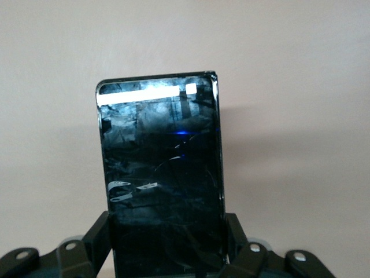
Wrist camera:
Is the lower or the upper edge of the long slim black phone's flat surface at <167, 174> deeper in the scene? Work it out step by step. Normal (right, down, forward): x=-0.03, y=0.08, z=-1.00
Result: Lower
